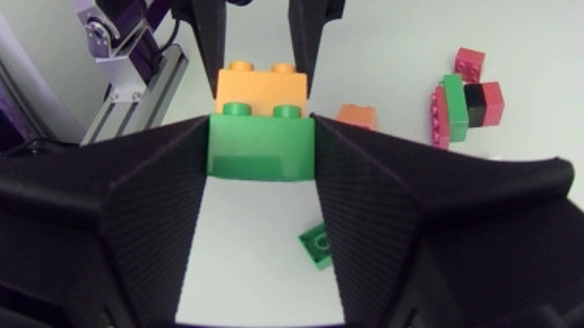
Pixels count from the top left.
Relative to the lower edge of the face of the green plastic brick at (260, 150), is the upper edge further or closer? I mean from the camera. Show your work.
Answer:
Normal (right, down, forward): (0.18, 0.20, -0.96)
Result: closer
